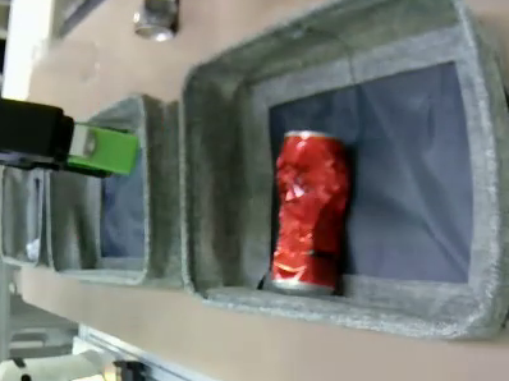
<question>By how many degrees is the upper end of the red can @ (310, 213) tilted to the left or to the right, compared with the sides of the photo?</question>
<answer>3° right</answer>
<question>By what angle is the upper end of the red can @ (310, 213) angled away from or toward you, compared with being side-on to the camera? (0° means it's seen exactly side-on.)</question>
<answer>5° away</answer>
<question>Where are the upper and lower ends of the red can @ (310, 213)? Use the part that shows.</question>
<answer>(312, 132) and (304, 294)</answer>
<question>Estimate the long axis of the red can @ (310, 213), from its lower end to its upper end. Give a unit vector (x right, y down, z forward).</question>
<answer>x=0.06, y=-0.99, z=0.11</answer>
